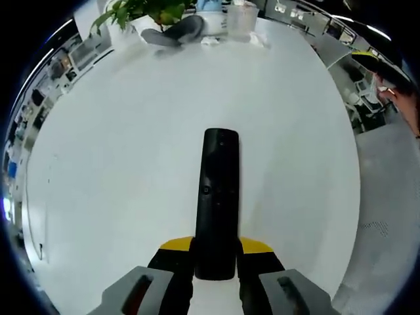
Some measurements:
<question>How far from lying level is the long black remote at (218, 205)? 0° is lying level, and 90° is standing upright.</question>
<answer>1°</answer>
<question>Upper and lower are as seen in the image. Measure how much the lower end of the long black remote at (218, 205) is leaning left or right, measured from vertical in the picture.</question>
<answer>left by 4°</answer>
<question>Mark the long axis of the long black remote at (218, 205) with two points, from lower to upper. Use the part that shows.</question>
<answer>(212, 280) and (223, 128)</answer>
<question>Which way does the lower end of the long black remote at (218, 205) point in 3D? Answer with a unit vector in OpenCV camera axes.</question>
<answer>(-0.09, 0.92, -0.37)</answer>
